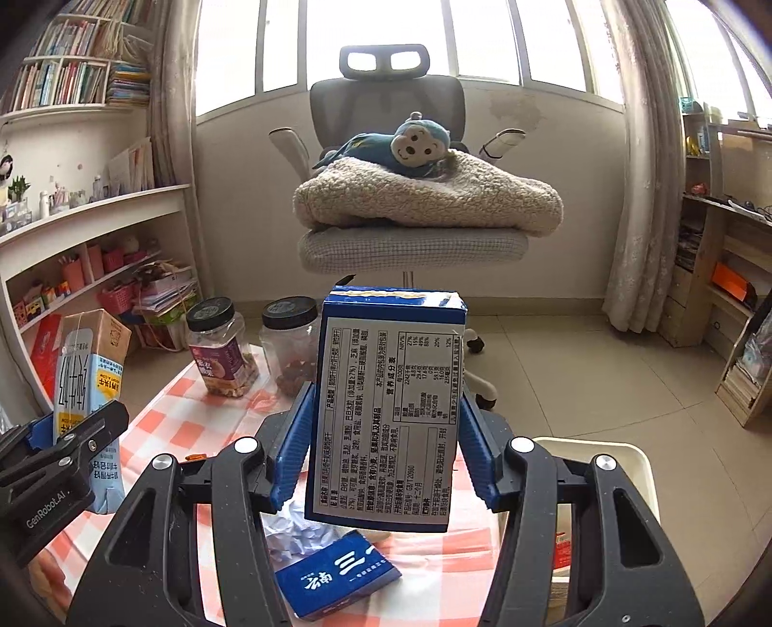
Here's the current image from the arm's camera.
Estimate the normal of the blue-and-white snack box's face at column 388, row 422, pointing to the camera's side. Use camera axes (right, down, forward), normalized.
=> [-0.11, -0.25, -0.96]
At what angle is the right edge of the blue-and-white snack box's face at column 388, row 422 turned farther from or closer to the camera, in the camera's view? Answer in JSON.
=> {"direction": "closer", "degrees": 6}
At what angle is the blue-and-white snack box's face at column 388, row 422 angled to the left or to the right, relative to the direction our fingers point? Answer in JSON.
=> {"direction": "left", "degrees": 7}
